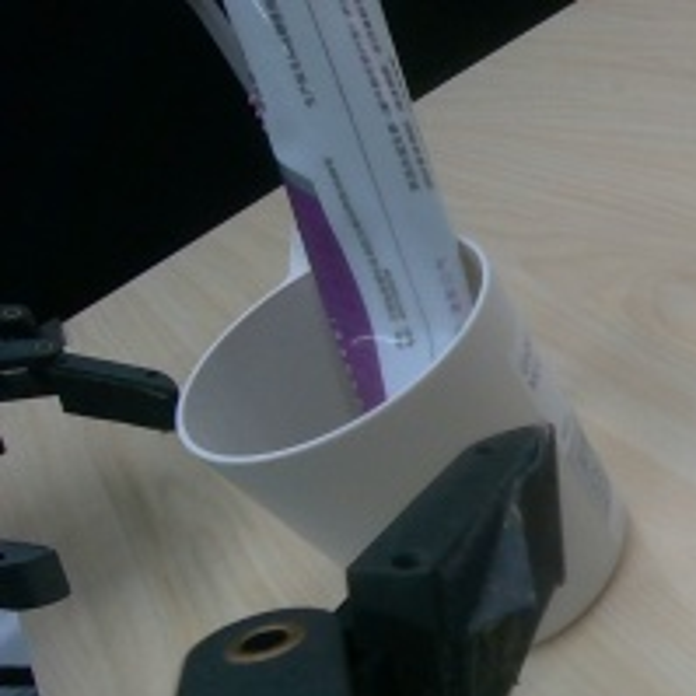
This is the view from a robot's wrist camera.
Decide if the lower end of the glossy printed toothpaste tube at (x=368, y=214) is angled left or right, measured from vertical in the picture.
Right.
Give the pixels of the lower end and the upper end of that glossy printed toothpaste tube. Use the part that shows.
(x=414, y=398) and (x=314, y=0)
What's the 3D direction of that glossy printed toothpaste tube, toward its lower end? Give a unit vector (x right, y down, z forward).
x=0.22, y=0.95, z=0.21
